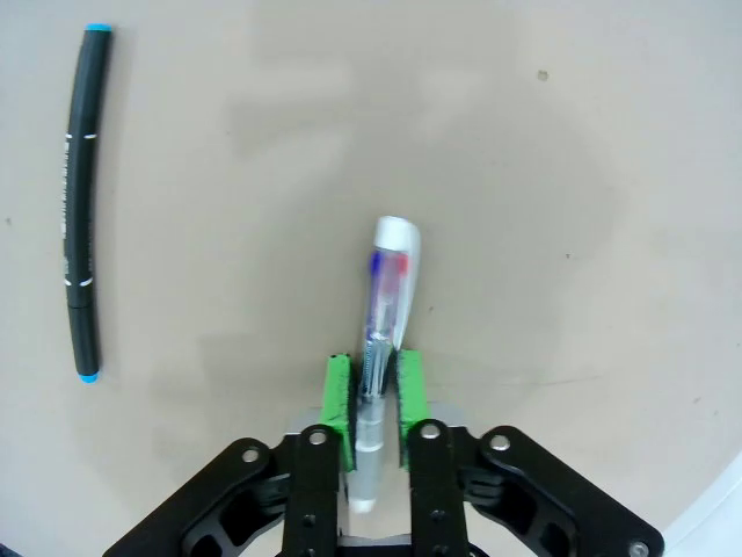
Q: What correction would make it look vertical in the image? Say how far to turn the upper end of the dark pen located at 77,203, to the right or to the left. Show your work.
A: Ends: upper 100,24; lower 89,382
Result: turn it left by 2 deg
